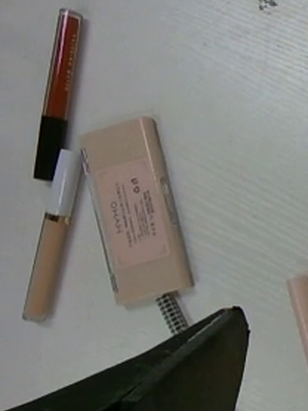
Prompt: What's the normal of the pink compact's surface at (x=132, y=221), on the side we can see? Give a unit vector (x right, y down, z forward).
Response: [-0.48, -0.08, -0.88]

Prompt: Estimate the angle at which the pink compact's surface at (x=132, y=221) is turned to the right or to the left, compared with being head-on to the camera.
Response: 30 deg to the left

